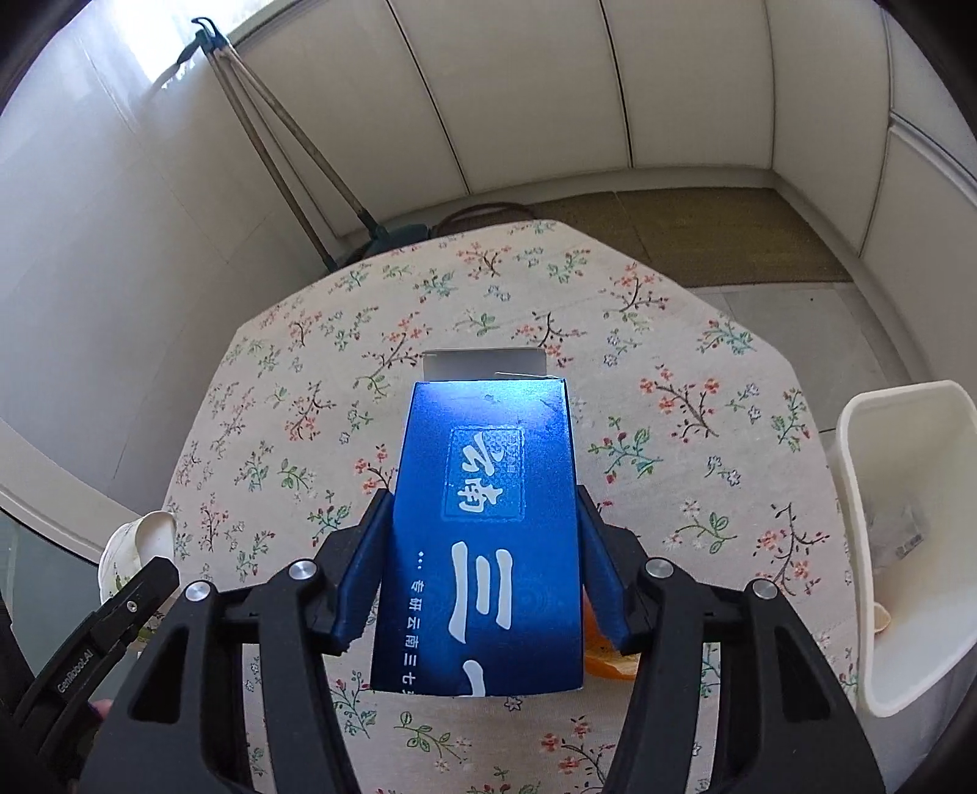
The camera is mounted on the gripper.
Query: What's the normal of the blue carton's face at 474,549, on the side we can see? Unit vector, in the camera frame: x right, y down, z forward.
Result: x=-0.06, y=-0.63, z=-0.78
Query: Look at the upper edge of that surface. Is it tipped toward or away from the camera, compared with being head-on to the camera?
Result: Away.
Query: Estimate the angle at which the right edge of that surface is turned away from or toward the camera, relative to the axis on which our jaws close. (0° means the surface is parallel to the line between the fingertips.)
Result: 5° toward.
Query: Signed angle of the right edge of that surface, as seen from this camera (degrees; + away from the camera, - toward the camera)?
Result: -5
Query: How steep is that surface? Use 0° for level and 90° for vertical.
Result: 13°.
